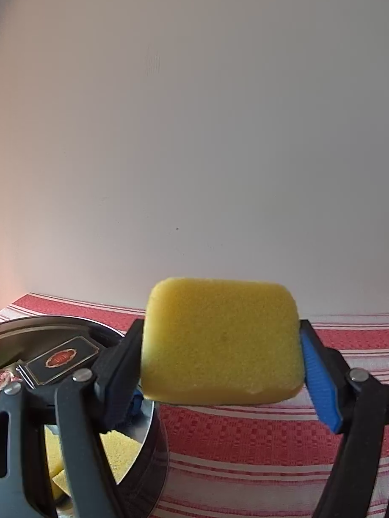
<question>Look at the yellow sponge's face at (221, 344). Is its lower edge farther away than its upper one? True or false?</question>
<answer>False.</answer>
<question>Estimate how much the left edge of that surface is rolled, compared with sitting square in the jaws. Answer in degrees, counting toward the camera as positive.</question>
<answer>5</answer>
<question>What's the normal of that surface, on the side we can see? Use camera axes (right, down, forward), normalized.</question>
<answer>[0.01, -0.55, -0.84]</answer>
